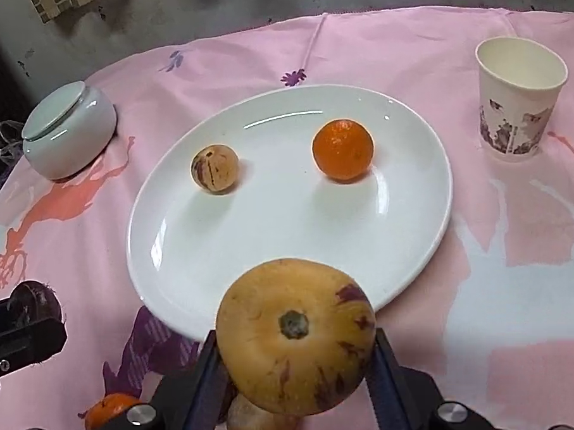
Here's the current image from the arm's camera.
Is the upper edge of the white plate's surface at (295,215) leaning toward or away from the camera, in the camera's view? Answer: away
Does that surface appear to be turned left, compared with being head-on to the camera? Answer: yes
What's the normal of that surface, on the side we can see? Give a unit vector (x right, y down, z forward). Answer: [-0.28, -0.60, -0.75]
